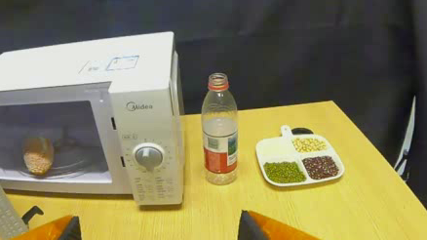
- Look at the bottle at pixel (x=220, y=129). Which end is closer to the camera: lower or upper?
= the upper end
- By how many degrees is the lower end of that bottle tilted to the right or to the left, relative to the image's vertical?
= 1 deg to the right
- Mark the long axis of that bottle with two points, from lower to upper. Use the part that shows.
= (x=220, y=184) and (x=218, y=73)
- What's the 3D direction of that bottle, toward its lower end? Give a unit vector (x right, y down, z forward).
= x=0.03, y=0.93, z=0.36
